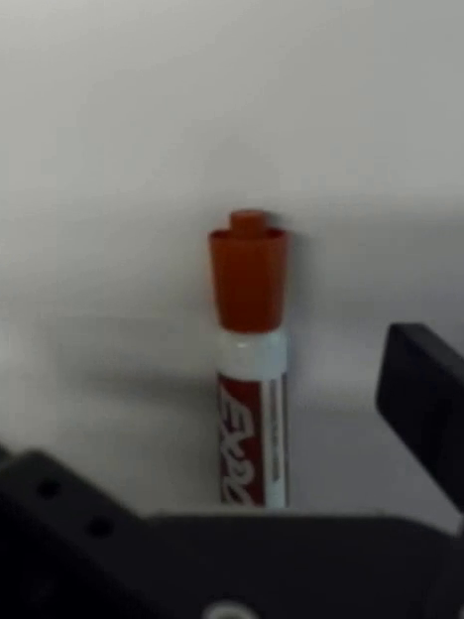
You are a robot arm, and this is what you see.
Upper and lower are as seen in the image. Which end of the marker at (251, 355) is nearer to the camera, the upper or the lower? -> upper
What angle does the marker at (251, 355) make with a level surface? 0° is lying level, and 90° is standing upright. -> 2 deg
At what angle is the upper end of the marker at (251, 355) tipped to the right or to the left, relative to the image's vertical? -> left by 1 deg
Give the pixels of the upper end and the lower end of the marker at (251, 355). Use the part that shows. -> (248, 210) and (254, 507)
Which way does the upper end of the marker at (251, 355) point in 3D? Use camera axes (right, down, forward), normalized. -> [-0.02, -0.93, -0.36]
